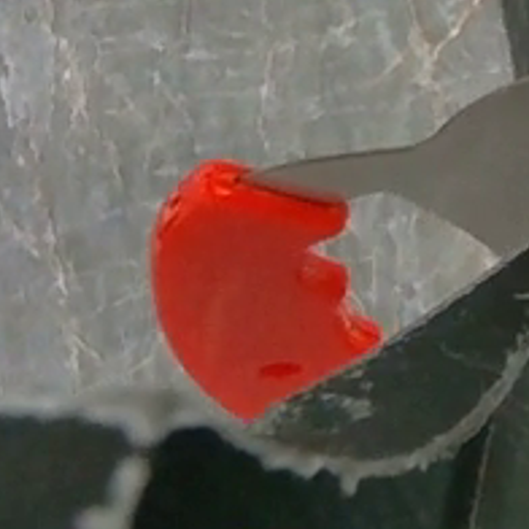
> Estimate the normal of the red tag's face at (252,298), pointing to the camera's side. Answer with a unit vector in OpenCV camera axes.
(0.03, 0.80, -0.59)
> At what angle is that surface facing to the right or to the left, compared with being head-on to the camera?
3° right
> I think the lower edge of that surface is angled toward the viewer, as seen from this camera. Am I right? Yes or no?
No
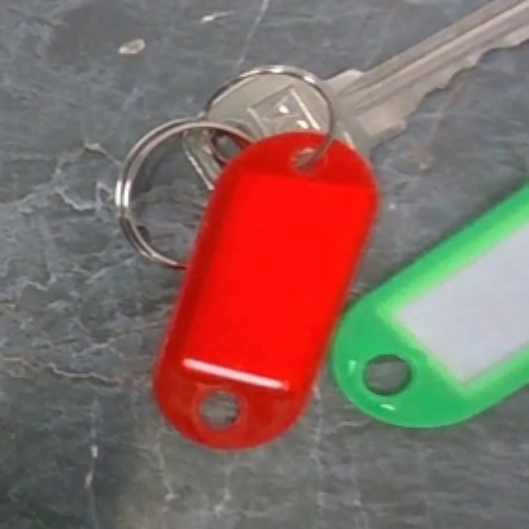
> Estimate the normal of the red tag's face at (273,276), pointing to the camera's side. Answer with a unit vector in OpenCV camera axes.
(0.23, -0.04, -0.97)
